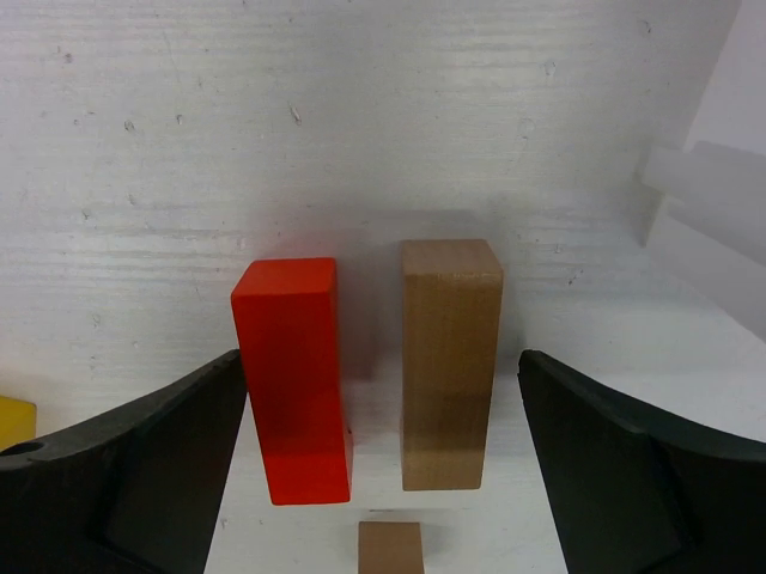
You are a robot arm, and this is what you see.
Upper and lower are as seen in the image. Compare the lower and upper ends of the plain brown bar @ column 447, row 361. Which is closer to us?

The upper end.

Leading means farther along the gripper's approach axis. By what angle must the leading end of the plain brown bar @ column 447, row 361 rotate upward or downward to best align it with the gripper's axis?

Turn it 64° downward.

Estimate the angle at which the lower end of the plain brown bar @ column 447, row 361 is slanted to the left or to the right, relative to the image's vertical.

3° to the left.

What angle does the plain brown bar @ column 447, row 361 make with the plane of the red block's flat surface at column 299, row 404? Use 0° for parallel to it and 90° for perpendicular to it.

1°.

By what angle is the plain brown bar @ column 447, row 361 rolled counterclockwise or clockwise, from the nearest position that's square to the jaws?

0°.

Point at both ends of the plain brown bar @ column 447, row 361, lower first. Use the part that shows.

column 439, row 492 and column 453, row 238

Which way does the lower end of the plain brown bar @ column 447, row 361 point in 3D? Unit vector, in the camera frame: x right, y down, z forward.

(0.01, 0.92, 0.40)

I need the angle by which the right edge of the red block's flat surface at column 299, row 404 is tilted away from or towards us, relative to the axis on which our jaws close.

3° away from us.

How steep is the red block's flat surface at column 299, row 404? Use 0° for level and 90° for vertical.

1°.

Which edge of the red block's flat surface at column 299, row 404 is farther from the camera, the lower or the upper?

The lower edge.

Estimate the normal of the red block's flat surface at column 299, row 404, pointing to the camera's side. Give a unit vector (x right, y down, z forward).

(0.03, 0.41, -0.91)

